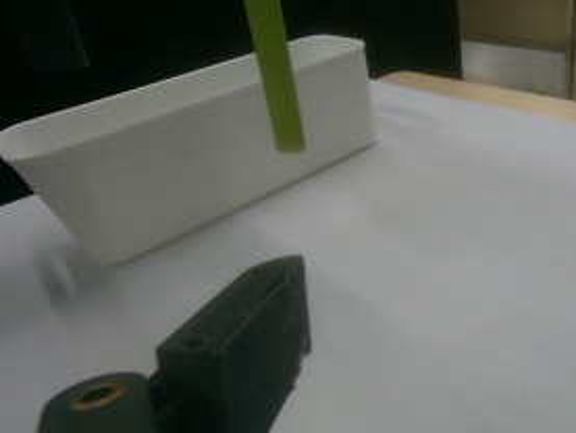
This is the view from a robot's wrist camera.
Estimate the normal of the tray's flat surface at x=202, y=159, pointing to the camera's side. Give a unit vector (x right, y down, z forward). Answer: (0.42, 0.37, -0.83)
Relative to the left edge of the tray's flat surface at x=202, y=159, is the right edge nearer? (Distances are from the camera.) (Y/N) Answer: N
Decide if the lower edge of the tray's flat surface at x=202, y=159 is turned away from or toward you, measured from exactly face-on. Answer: away from me
